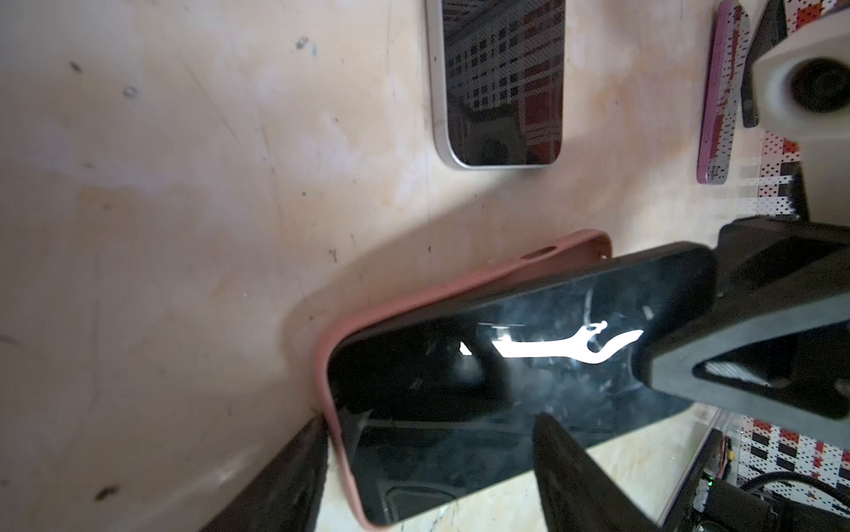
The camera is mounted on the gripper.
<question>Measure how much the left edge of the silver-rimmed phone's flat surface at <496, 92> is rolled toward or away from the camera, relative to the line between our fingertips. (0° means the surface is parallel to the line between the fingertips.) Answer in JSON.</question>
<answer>{"direction": "toward", "degrees": 34}</answer>
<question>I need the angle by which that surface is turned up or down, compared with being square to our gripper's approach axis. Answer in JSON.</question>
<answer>{"direction": "up", "degrees": 17}</answer>
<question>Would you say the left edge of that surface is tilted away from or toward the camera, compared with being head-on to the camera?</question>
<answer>toward</answer>
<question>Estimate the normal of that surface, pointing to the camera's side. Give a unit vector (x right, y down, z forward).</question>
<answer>x=0.56, y=0.14, z=-0.82</answer>
